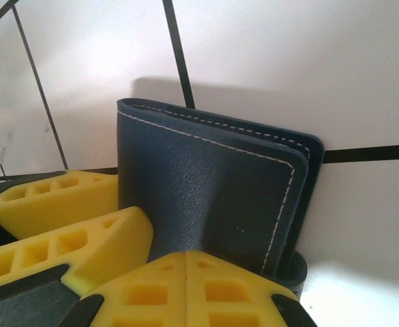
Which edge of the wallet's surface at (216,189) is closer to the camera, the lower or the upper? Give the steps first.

Normal (right, down, forward): x=-0.49, y=0.25, z=-0.83
Result: upper

